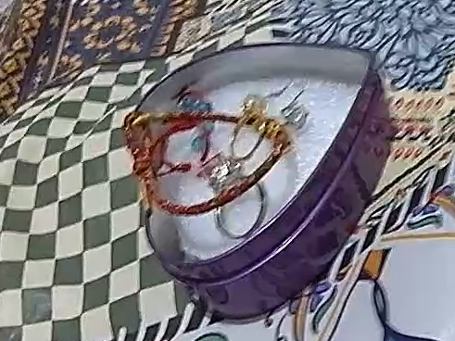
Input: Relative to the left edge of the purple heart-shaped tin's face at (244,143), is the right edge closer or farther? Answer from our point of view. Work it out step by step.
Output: Normal (right, down, forward): (-0.46, -0.62, -0.63)
Result: Closer.
